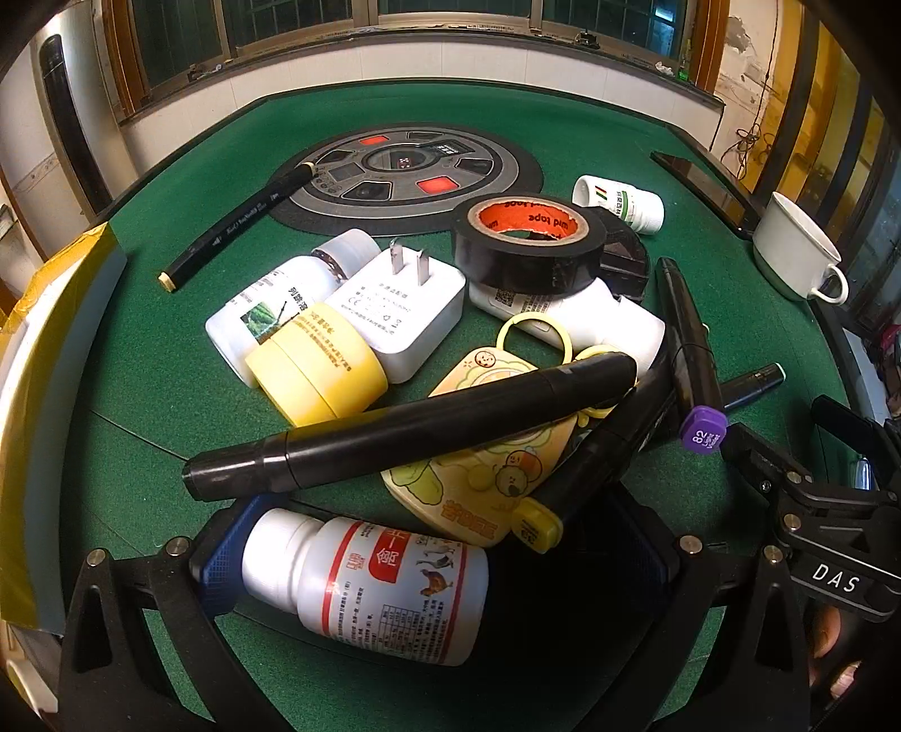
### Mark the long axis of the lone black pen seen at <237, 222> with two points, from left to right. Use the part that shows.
<164, 288> and <317, 165>

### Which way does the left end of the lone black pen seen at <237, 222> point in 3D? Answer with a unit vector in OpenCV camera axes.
x=-0.53, y=0.73, z=-0.43

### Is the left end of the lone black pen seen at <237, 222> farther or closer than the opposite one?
closer

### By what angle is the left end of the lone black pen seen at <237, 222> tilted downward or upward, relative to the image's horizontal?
downward by 39 deg

